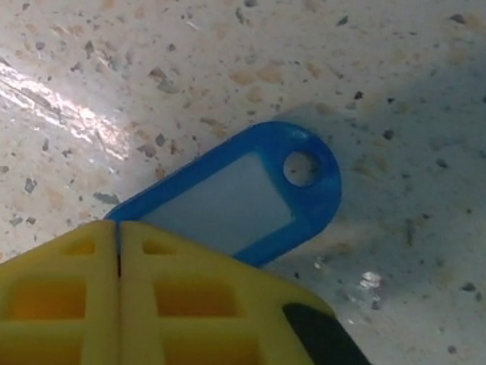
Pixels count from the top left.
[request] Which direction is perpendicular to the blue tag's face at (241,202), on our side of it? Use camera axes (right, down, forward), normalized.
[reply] [0.01, 0.23, -0.97]
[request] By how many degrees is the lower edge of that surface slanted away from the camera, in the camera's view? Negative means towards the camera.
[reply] 16
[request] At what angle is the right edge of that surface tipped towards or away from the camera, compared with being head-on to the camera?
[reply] away by 1°
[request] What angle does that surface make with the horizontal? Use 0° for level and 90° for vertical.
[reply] 10°
